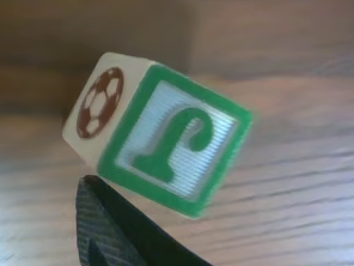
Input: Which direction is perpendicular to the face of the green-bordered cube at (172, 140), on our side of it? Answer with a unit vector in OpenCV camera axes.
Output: (0.49, 0.26, -0.83)
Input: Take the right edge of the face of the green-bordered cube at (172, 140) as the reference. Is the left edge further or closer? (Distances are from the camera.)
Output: closer
